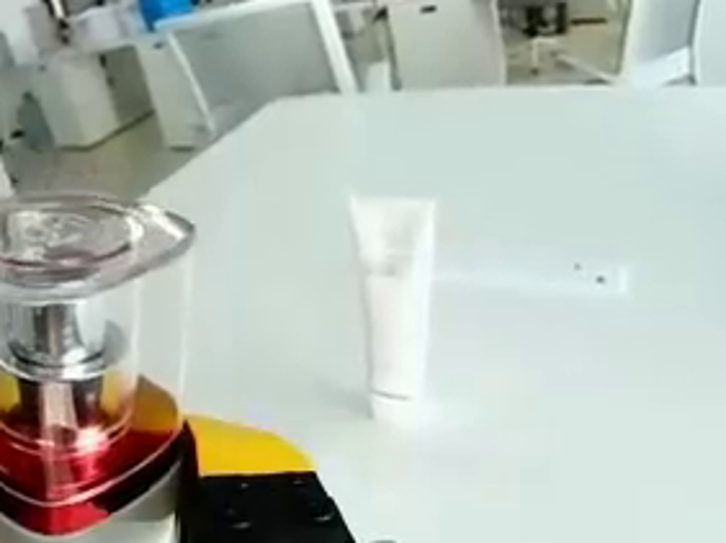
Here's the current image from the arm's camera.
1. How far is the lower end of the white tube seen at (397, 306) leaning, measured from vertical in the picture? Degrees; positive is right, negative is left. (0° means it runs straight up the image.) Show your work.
Ends: lower (393, 418); upper (392, 195)
Result: 0
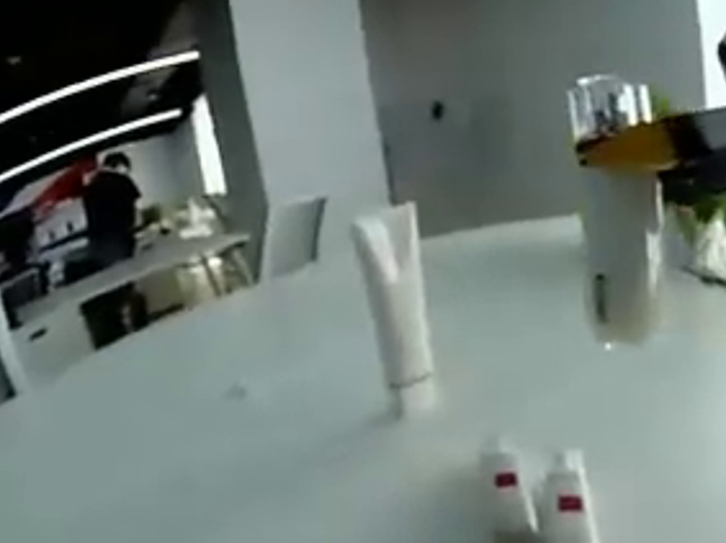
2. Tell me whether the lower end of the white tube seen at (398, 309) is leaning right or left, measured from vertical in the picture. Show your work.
Ends: lower (416, 412); upper (380, 207)
Result: Right
